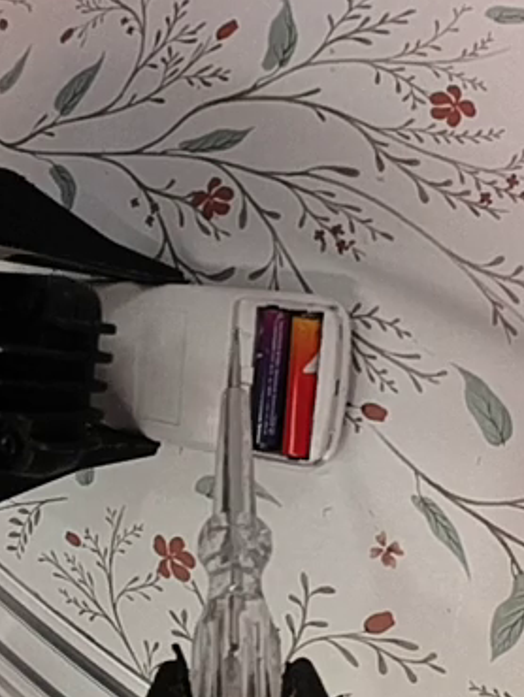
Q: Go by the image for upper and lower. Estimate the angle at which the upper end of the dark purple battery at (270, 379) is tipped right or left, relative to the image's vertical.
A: 2 degrees right
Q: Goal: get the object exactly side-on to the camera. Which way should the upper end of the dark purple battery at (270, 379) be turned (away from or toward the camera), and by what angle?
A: turn it 6 degrees away from the camera
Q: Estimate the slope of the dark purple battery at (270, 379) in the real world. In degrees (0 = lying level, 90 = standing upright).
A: 3 degrees
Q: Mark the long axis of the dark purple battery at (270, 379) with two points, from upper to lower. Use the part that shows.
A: (272, 307) and (267, 451)
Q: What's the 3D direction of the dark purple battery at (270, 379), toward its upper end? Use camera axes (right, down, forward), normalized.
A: x=0.03, y=-1.00, z=-0.06
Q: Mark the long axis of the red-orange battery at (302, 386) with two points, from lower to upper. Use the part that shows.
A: (296, 459) and (307, 314)
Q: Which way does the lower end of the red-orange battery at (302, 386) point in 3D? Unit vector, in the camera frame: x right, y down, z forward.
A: x=-0.07, y=1.00, z=0.05
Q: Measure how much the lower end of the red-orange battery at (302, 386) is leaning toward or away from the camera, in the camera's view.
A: 6 degrees away
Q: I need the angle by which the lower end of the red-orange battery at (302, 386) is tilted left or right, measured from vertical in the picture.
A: 5 degrees left
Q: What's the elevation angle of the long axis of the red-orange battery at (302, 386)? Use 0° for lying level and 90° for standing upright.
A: 2 degrees
